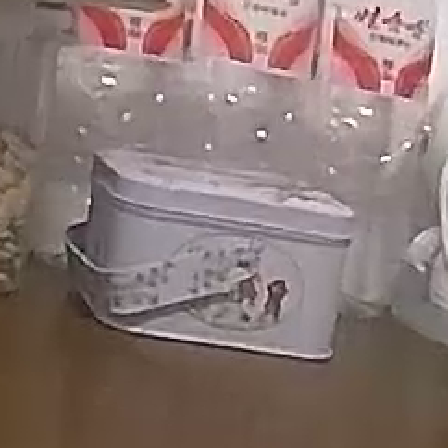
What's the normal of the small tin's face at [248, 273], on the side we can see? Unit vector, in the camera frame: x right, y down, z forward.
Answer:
x=0.33, y=0.16, z=-0.93
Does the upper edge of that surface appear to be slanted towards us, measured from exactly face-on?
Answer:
Yes
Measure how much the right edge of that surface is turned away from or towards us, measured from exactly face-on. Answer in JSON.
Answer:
{"direction": "away", "degrees": 20}
